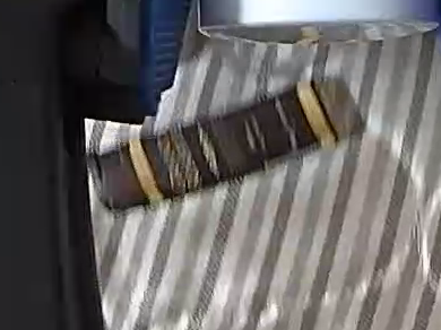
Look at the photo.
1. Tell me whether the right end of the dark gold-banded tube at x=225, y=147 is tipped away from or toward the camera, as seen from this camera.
Toward
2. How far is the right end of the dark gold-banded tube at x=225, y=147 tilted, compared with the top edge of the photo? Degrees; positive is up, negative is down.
18
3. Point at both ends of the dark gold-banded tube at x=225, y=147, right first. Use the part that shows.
x=353, y=100 and x=93, y=184
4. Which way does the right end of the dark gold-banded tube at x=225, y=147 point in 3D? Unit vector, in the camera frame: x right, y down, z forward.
x=0.92, y=-0.34, z=-0.20
